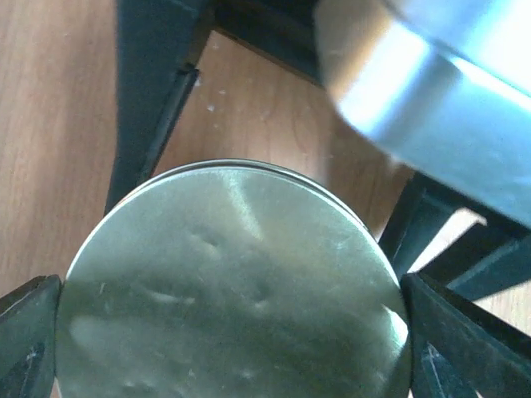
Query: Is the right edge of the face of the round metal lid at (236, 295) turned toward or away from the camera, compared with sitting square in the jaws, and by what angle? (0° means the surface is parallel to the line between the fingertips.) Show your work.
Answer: Normal (right, down, forward): x=0.06, y=0.03, z=-1.00
Line between the fingertips: x=1.00, y=-0.01, z=0.09
Result: toward by 1°
